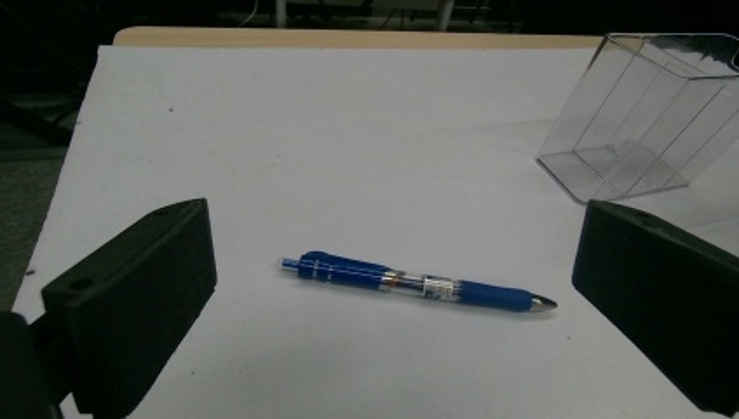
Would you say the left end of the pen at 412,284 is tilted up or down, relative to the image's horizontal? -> Up
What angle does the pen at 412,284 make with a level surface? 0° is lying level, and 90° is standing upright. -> 1 degree
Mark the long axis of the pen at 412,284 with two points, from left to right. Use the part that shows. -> 281,260 and 556,309
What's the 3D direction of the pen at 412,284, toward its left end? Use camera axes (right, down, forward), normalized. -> (-0.98, -0.17, 0.00)
